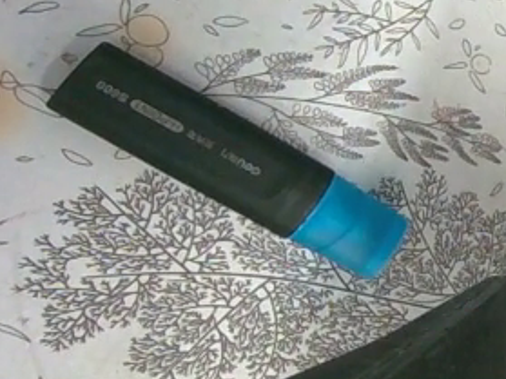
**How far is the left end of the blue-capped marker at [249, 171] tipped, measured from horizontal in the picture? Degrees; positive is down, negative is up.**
-30

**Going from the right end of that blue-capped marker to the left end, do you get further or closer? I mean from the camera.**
closer

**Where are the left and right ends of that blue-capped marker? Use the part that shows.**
[72, 70] and [393, 255]

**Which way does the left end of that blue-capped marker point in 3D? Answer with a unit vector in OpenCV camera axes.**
[-0.82, -0.55, -0.17]

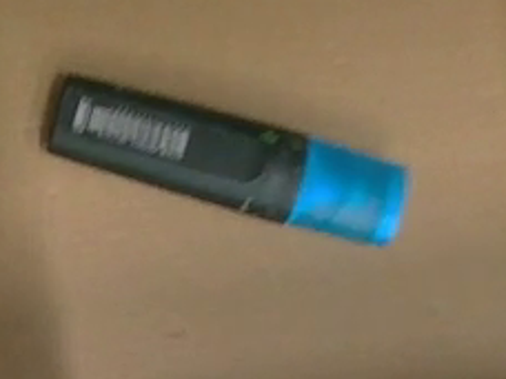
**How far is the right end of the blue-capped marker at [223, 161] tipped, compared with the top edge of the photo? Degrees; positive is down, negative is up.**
15

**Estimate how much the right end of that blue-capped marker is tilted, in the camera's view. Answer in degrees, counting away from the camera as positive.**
11

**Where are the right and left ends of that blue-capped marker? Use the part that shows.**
[404, 210] and [49, 114]

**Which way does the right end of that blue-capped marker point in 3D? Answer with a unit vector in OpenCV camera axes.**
[0.94, 0.27, 0.23]

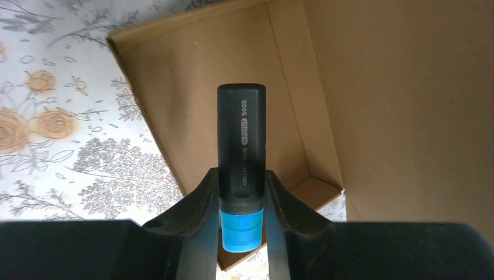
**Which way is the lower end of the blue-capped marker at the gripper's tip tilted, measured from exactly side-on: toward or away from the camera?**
away

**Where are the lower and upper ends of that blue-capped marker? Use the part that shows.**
[242, 252] and [243, 84]

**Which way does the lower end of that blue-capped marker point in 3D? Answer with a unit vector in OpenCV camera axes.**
[-0.01, 0.98, 0.18]

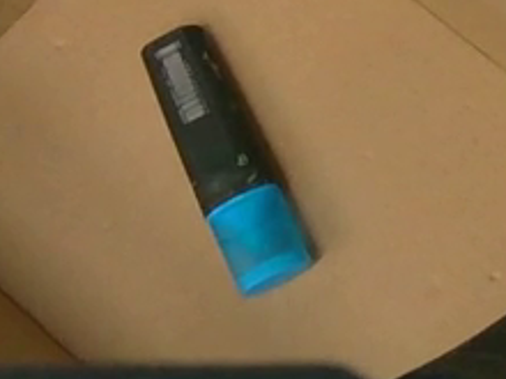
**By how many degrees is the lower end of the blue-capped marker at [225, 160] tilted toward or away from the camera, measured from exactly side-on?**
25 degrees toward

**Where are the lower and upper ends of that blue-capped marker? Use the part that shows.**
[279, 285] and [170, 31]

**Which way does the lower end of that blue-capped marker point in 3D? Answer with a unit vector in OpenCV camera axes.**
[0.35, 0.85, -0.39]

